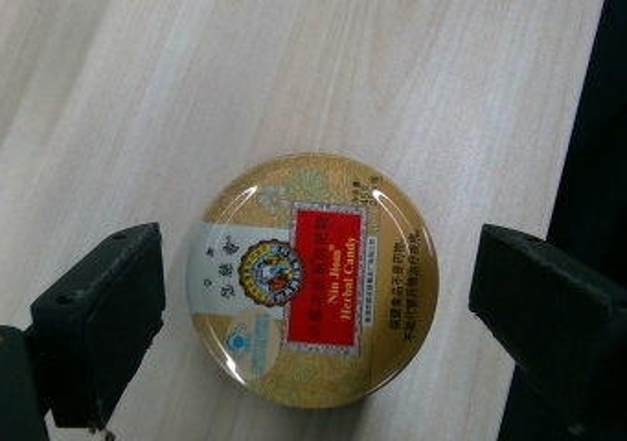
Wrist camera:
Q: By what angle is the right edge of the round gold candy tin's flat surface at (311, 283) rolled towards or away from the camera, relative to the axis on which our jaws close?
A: Away from the camera by 1 degree.
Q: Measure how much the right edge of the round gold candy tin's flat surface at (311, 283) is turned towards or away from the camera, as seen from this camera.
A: Away from the camera by 5 degrees.
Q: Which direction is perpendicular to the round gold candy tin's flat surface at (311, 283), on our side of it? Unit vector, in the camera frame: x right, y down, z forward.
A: x=0.09, y=-0.10, z=-0.99
